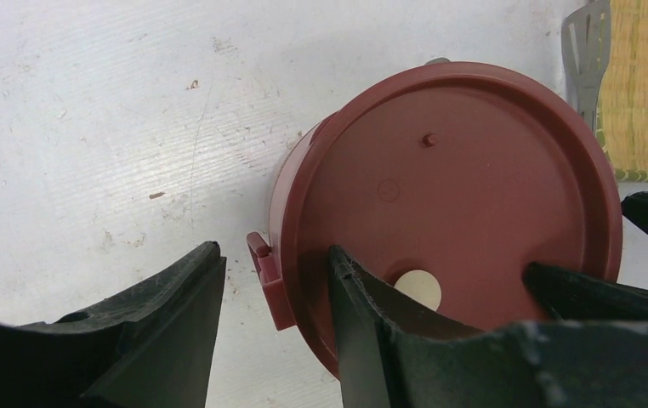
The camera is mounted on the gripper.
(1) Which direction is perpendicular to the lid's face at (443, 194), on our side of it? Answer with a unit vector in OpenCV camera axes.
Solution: (0.20, 0.11, -0.97)
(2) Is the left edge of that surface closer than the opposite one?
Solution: yes
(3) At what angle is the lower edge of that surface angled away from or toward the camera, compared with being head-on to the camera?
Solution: 6 degrees away
